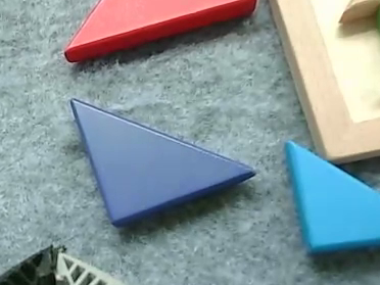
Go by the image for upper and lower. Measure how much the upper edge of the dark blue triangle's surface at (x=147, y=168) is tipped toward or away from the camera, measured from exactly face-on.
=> away from the camera by 16 degrees
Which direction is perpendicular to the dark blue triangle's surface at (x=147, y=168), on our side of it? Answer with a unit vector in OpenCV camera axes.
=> (-0.02, -0.33, -0.94)
